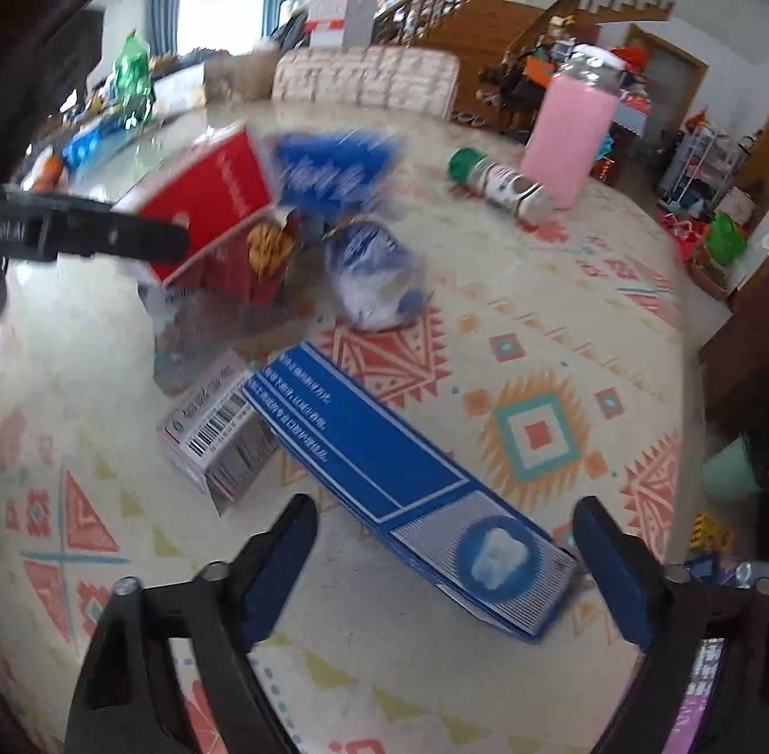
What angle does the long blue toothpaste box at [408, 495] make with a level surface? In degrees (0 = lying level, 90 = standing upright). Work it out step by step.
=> Ends: left [266, 360]; right [562, 613]
Axis, right to left (right, down, forward): [-0.72, -0.60, 0.33]
Up: [0.04, -0.56, -0.83]
Result: 2 degrees
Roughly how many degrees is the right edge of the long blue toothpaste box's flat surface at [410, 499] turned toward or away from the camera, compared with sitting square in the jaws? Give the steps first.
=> Normal (right, down, forward): [0.04, -0.52, -0.86]
Line between the fingertips: [0.99, 0.00, -0.17]
Result: 10 degrees away
